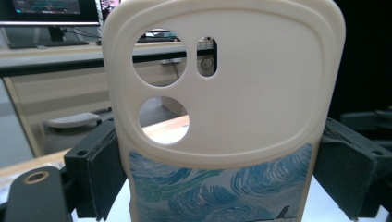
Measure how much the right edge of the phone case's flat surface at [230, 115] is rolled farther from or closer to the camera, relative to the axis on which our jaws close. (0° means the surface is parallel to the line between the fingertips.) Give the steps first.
Normal (right, down, forward): [-0.01, 0.29, -0.96]
Line between the fingertips: [1.00, 0.01, 0.00]
Result: 0°
